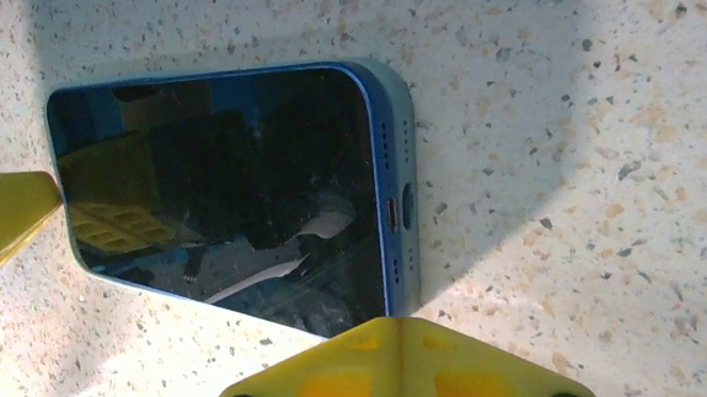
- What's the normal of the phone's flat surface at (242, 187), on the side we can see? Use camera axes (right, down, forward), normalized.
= x=-0.56, y=0.25, z=-0.79
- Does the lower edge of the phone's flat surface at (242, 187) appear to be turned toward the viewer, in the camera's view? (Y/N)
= N
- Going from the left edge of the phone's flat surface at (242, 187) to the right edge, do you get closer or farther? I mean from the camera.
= closer
